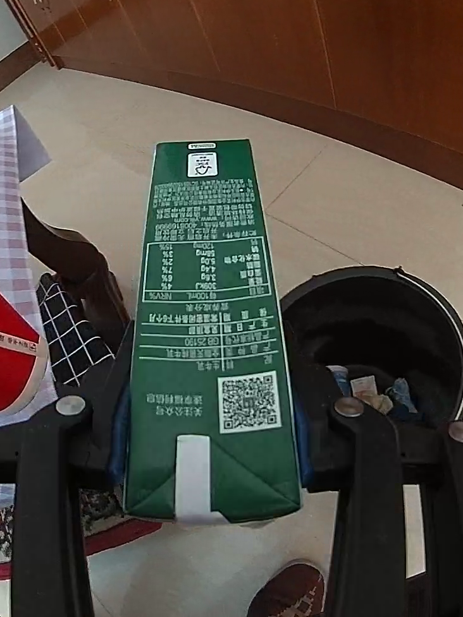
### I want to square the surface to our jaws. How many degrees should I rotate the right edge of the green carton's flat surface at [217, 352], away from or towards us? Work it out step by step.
Normal (right, down, forward): (-0.05, -0.50, -0.87)
Line between the fingertips: (1.00, 0.00, 0.07)
Result: Turn it 6 degrees away from us

